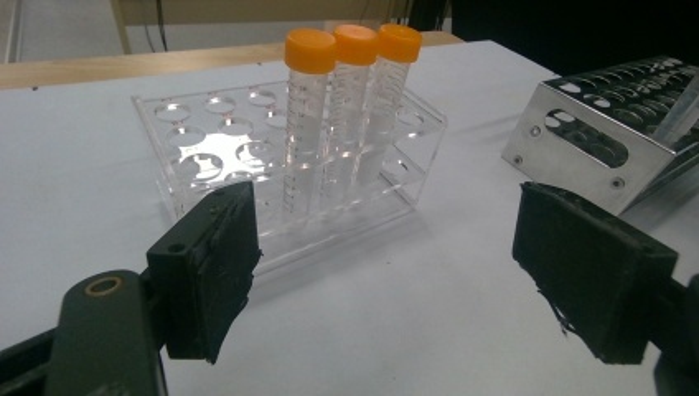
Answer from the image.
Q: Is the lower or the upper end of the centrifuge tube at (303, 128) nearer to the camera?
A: Upper
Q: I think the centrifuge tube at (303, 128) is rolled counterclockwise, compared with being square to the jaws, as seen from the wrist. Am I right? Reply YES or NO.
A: NO
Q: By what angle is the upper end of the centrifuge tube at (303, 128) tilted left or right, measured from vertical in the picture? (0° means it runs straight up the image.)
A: 5 deg right
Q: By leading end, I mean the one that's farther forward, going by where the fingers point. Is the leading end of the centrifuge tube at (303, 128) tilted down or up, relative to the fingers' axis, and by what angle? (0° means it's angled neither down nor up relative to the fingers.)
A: 65 deg down
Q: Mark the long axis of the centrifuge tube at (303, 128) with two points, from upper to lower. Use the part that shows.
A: (312, 29) and (296, 219)
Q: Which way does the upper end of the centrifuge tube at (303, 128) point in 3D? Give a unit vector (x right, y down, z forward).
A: x=0.16, y=-0.72, z=-0.67
